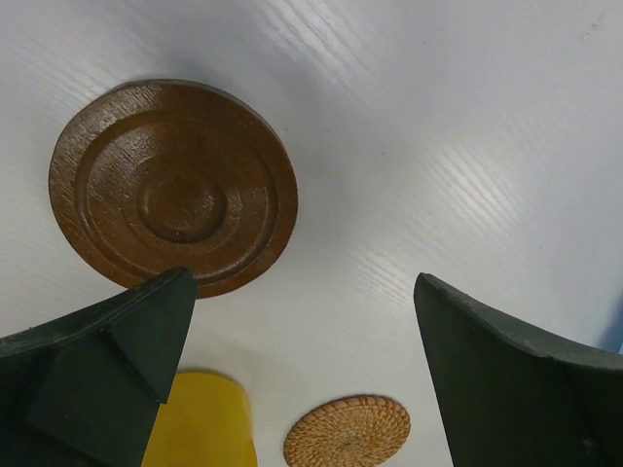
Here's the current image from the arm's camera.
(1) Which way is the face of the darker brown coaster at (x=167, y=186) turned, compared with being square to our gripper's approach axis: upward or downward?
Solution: Up
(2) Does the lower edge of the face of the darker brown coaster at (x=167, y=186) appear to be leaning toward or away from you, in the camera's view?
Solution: Away
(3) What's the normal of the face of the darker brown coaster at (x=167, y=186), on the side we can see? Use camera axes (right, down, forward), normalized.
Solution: [0.19, 0.51, -0.84]
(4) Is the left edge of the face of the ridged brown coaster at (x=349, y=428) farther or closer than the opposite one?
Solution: Closer
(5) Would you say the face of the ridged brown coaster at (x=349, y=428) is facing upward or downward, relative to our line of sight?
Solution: Down
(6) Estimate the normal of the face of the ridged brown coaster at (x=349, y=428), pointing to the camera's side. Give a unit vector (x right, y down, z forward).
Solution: [0.18, 0.49, -0.85]
